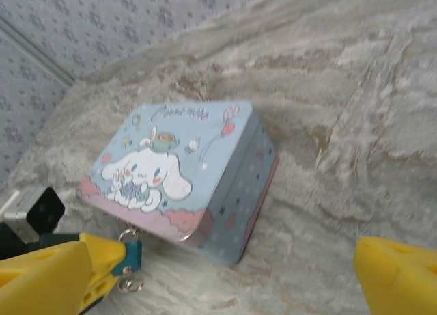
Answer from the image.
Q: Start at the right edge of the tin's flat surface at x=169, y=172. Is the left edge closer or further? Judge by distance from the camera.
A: further
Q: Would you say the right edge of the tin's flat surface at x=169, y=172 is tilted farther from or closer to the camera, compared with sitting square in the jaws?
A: closer
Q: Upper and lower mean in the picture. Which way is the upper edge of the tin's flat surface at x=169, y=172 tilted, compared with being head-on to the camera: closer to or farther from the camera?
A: farther
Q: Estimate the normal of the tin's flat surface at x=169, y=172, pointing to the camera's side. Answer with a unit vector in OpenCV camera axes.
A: [-0.48, -0.53, -0.70]
